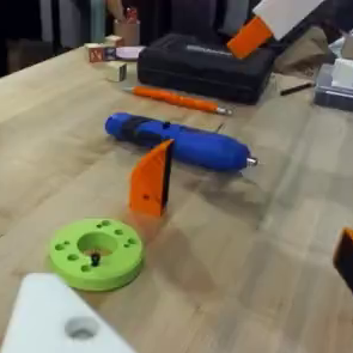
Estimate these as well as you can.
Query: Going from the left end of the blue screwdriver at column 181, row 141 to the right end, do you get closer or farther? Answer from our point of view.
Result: Closer
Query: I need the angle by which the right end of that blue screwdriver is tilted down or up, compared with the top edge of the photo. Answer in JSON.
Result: {"direction": "down", "degrees": 17}
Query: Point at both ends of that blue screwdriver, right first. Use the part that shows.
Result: column 255, row 165 and column 107, row 118
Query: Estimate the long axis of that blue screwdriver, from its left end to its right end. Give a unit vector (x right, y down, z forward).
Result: (0.87, 0.31, -0.38)
